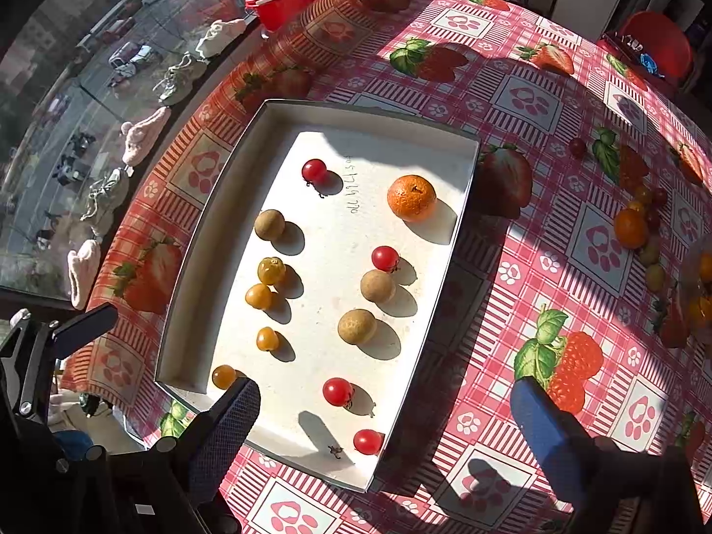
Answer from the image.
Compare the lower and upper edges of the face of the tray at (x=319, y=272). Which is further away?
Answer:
Upper.
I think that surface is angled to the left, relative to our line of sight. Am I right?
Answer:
Yes.
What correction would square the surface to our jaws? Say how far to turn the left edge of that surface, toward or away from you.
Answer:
Turn it toward me by 4°.
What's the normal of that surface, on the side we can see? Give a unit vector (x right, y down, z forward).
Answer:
(-0.16, -0.21, -0.96)
